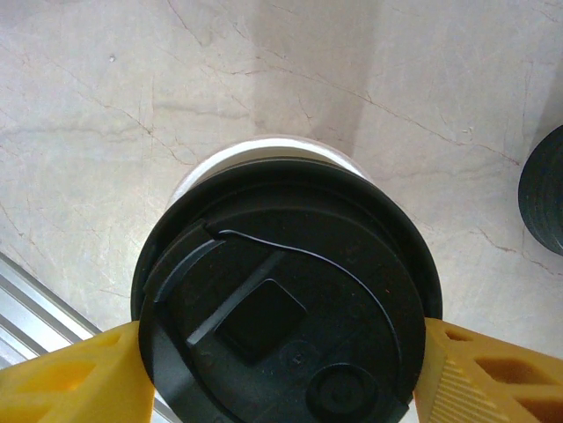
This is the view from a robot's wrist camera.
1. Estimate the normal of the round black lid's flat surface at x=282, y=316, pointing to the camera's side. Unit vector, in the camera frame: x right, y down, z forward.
x=-0.03, y=0.15, z=-0.99
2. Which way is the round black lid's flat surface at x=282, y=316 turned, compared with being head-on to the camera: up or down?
Down
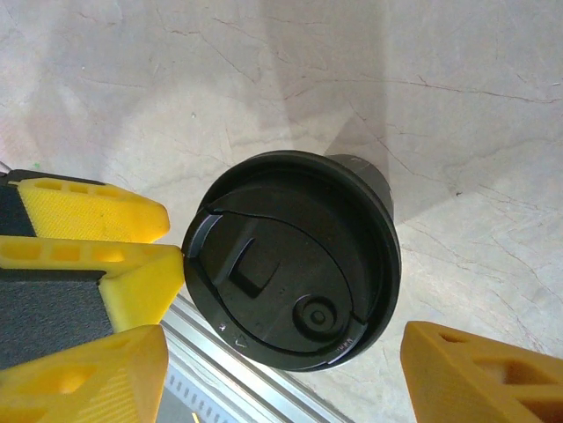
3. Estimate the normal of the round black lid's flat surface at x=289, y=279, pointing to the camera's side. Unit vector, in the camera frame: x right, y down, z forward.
x=-0.37, y=0.21, z=-0.90
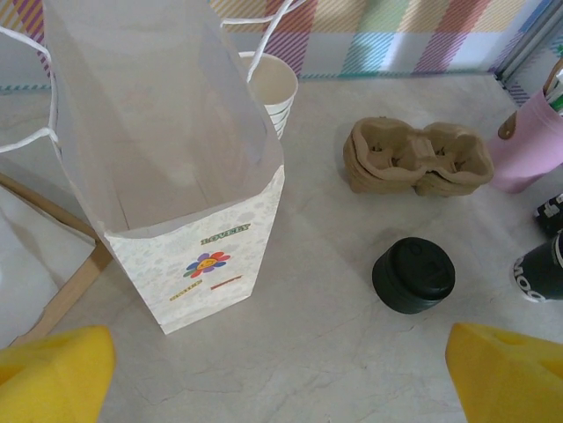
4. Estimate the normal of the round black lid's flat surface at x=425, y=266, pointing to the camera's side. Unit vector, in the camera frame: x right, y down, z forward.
x=0.15, y=-0.54, z=-0.83
